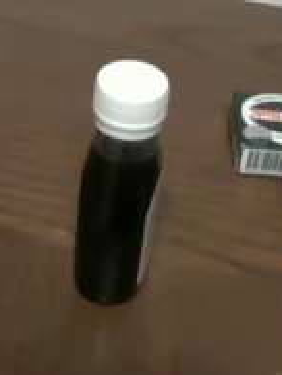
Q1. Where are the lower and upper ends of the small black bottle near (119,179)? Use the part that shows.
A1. (104,304) and (133,60)

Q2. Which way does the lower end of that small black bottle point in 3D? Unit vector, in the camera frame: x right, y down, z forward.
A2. x=-0.11, y=0.82, z=0.56

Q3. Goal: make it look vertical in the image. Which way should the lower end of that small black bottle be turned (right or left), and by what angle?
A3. Turn it right by 7 degrees

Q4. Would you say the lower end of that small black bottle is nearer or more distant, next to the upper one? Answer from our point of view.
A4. More distant

